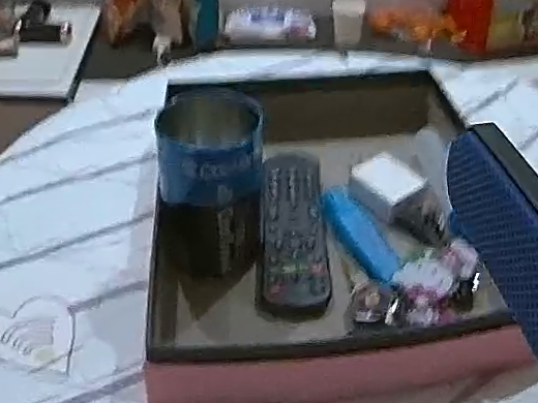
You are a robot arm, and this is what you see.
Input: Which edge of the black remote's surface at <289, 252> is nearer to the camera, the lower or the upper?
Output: the lower edge
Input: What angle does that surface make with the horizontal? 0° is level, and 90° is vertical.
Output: 5°
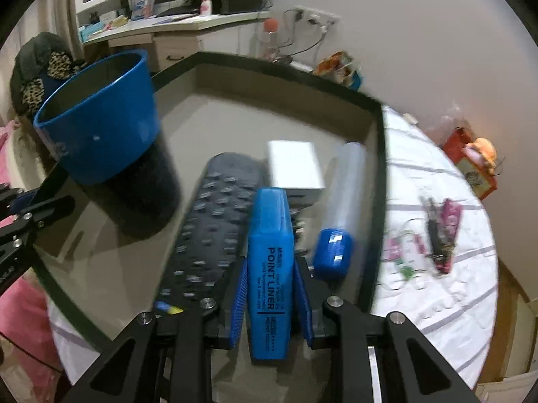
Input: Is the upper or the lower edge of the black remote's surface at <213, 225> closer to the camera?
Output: the lower edge
